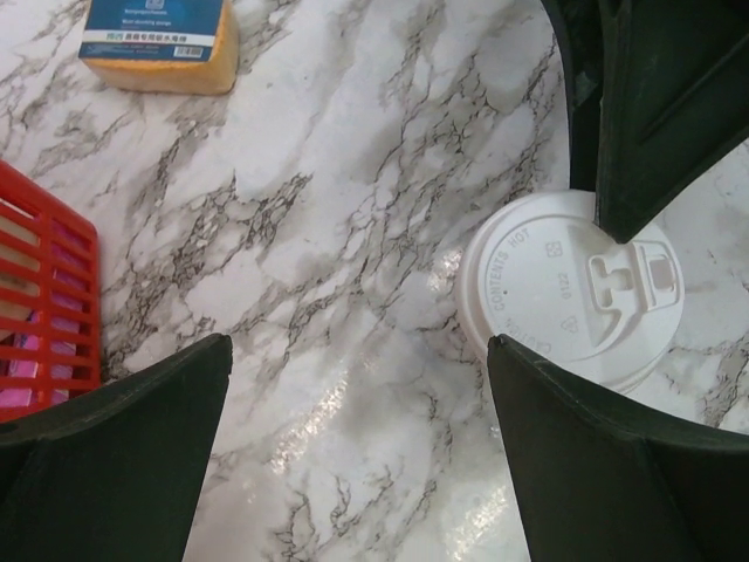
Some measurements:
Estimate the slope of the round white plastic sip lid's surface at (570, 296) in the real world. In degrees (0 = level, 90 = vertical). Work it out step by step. Normal (right, down, forward): x=-0.10, y=-0.13, z=-0.99
Up: x=-0.08, y=-0.19, z=-0.98
Result: 4°
